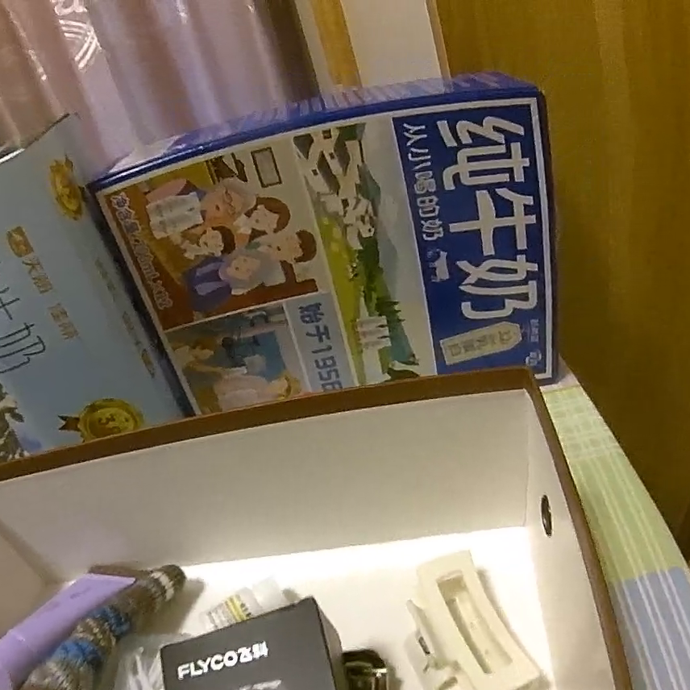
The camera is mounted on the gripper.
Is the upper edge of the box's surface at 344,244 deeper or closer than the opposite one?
closer
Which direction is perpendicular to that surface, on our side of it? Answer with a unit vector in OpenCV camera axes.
(0.05, 0.51, -0.86)
